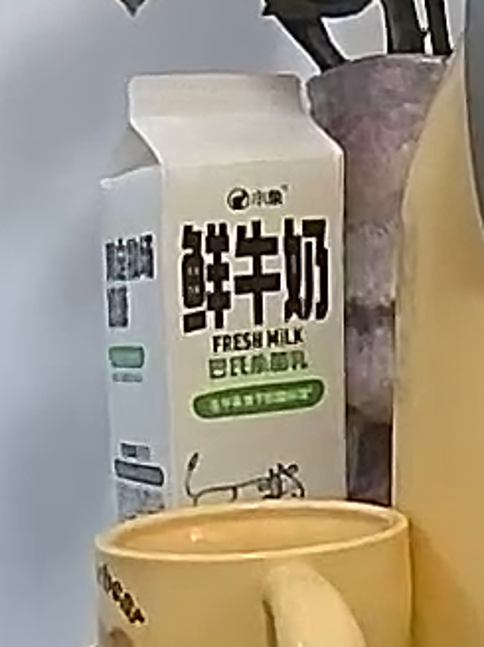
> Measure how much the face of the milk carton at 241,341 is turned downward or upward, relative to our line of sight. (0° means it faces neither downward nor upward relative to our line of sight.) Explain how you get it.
Normal (right, down, forward): (0.37, -0.01, -0.93)
Result: 0°
